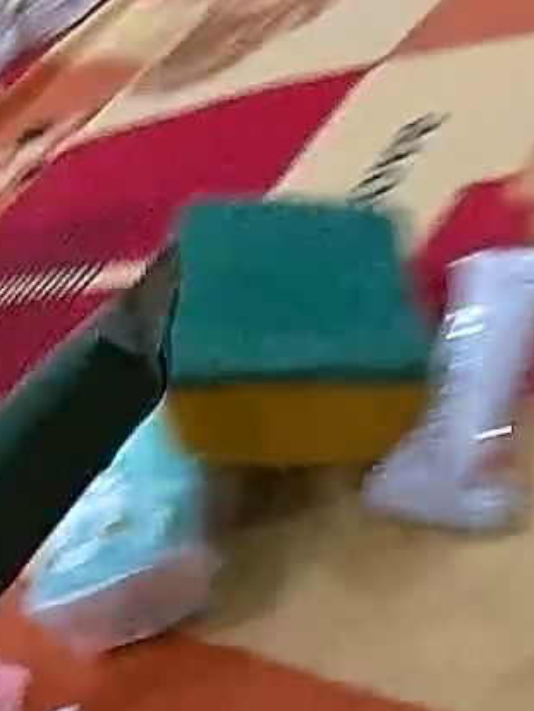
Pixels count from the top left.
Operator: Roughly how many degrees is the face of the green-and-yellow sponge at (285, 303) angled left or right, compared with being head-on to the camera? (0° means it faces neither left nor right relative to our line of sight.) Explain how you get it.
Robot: Normal (right, down, forward): x=-0.02, y=-0.86, z=-0.51
Result: left by 1°
